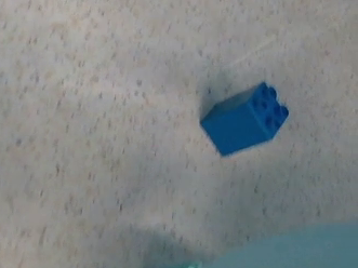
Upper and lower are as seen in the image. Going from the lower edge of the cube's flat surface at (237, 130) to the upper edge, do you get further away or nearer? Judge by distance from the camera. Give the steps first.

Normal (right, down, forward): [-0.43, 0.51, -0.75]
Result: nearer

